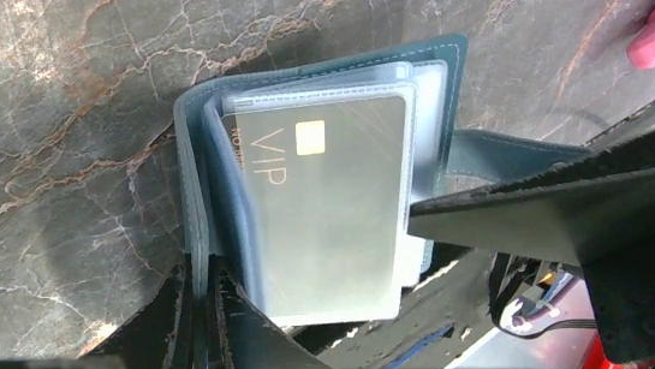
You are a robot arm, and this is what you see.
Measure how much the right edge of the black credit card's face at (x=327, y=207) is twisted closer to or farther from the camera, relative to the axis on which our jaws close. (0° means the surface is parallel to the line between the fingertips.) Closer to the camera by 1 deg.
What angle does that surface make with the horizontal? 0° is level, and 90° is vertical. 35 deg.
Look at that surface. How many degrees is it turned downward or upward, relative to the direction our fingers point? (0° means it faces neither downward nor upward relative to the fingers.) Upward by 17 deg.
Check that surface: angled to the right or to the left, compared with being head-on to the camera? To the right.
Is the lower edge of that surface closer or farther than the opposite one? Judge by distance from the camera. Farther.
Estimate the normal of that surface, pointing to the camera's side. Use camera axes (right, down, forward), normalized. [0.18, 0.51, -0.84]
